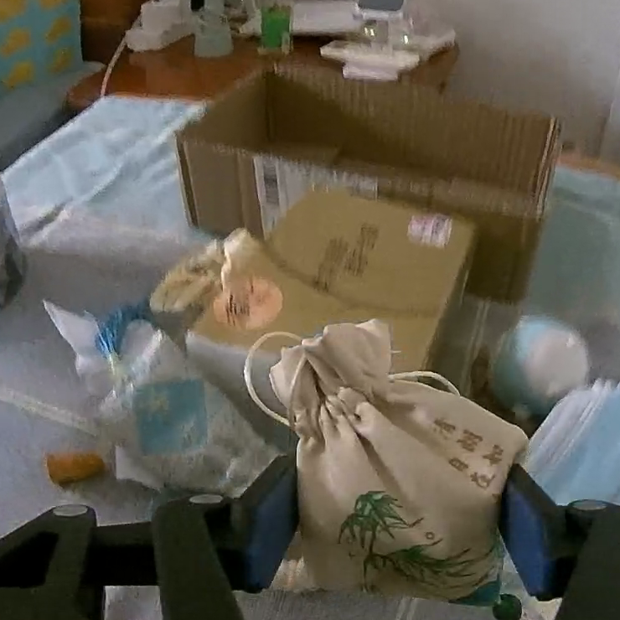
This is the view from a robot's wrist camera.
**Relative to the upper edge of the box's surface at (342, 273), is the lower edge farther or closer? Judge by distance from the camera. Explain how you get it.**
Normal (right, down, forward): x=0.00, y=-0.75, z=-0.67
Result: Closer.

